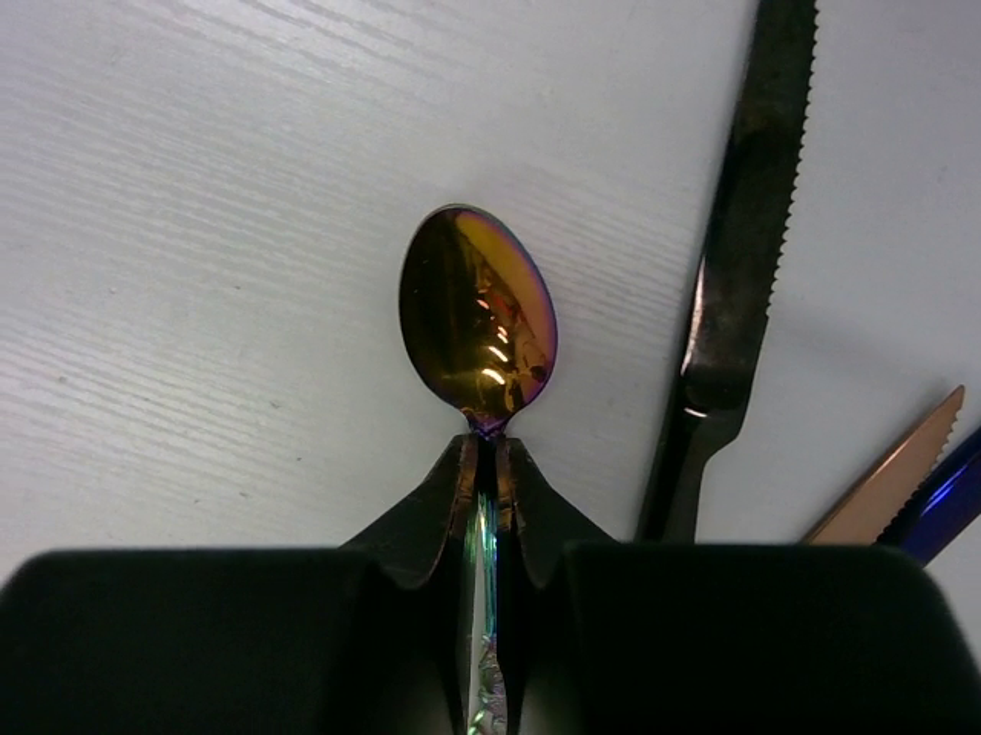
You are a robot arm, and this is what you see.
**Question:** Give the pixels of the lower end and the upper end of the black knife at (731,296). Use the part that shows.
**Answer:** (668,549) and (803,0)

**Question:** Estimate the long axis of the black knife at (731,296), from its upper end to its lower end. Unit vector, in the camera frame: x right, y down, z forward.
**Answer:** (-0.14, 0.95, 0.26)

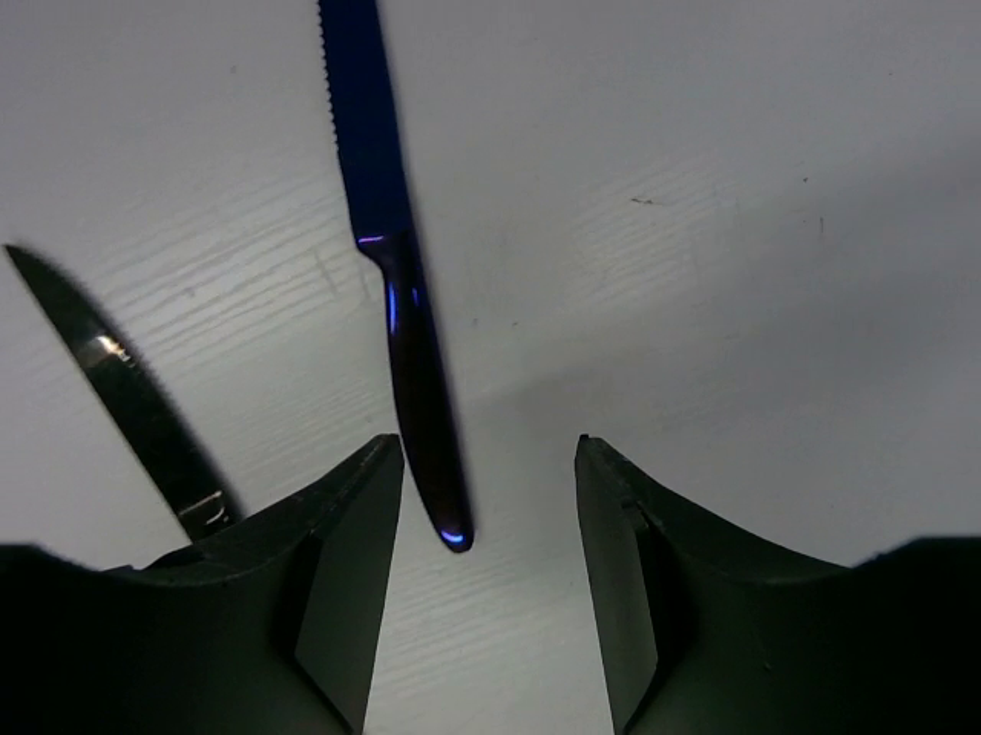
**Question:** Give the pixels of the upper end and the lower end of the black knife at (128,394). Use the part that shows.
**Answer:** (21,240) and (222,530)

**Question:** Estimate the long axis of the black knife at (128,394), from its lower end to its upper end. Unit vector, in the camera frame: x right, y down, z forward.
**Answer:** (-0.53, -0.84, -0.09)

